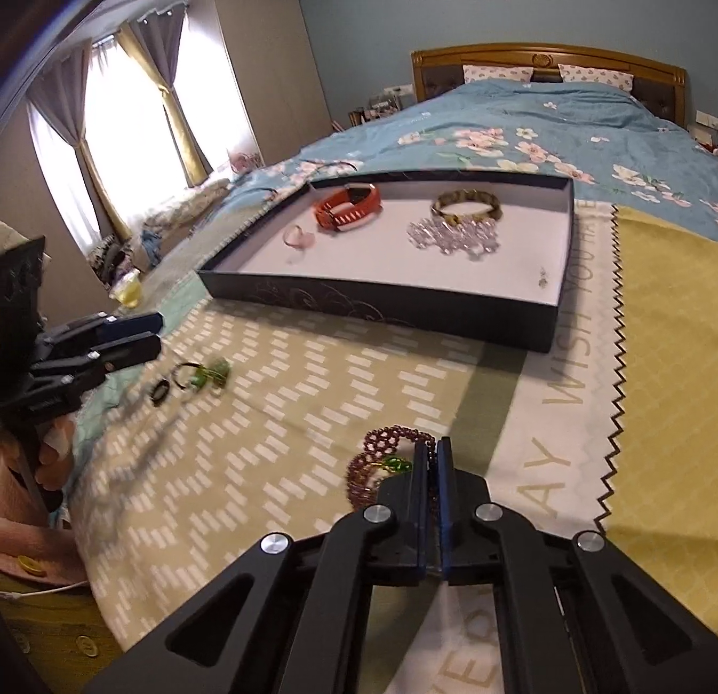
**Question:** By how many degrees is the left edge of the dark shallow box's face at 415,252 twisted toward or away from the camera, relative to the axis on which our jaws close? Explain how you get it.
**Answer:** Normal (right, down, forward): (-0.32, -0.64, -0.70)
Line between the fingertips: (0.98, 0.00, -0.21)
Result: away by 9°

